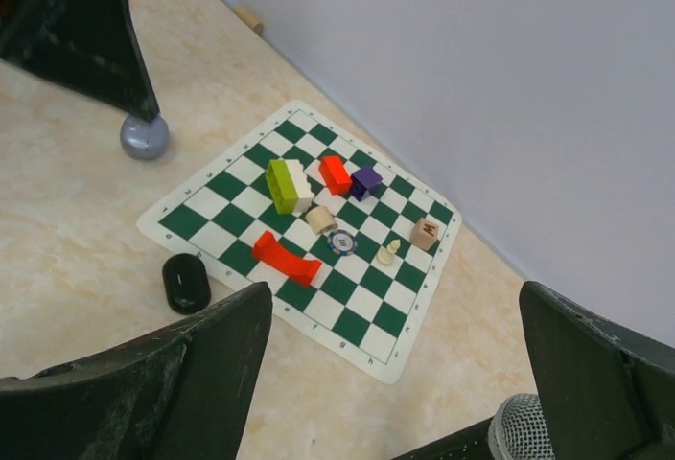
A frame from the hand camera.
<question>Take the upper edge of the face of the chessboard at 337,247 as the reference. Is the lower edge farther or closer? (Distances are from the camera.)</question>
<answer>closer</answer>
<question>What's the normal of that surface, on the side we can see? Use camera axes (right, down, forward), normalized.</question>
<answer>x=0.32, y=-0.56, z=-0.76</answer>
